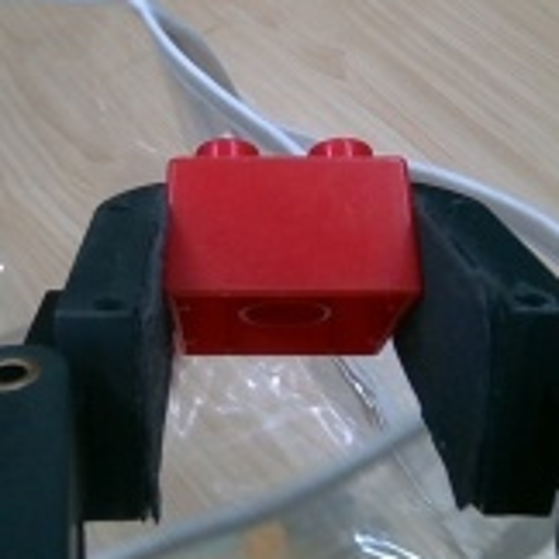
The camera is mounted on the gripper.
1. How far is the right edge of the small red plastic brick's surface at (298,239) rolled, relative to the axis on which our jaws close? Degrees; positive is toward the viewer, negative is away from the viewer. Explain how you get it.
Normal (right, down, forward): (0.05, -0.37, -0.93)
Line between the fingertips: (1.00, 0.00, 0.09)
Result: 2
